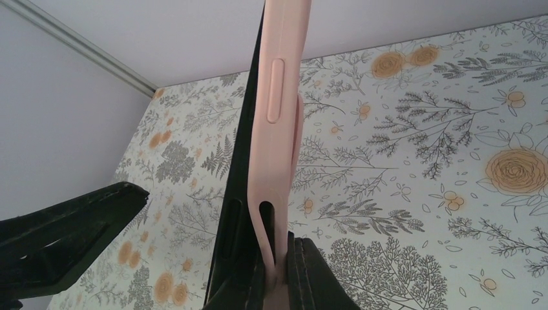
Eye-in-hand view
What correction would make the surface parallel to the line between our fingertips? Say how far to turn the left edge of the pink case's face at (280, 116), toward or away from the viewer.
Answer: turn it away from the viewer by 15°
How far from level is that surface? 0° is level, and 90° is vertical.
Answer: 55°
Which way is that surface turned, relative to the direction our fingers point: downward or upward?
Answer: up
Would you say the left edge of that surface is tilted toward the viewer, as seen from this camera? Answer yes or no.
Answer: yes
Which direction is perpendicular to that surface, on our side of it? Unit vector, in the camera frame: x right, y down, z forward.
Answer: (0.22, -0.02, -0.98)
